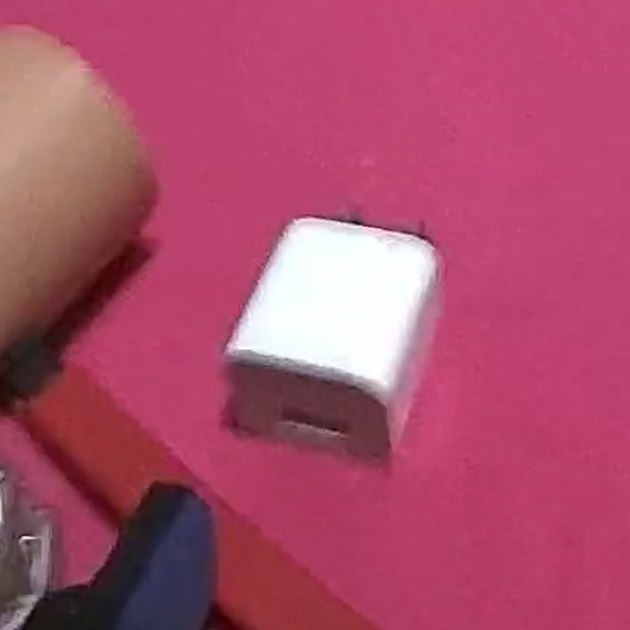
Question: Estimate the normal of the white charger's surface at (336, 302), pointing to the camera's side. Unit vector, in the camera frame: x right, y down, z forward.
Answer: x=-0.12, y=-0.60, z=-0.79

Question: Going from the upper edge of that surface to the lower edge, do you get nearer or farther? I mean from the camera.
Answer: nearer

